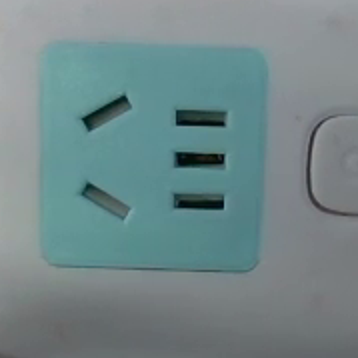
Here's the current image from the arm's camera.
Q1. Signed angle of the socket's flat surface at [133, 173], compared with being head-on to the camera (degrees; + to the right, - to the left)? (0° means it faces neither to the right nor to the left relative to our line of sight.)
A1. -7

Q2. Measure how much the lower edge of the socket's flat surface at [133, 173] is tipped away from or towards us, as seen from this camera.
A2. 5° away.

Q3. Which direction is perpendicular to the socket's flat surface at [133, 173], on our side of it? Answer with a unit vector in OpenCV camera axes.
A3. (-0.07, 0.09, -0.99)

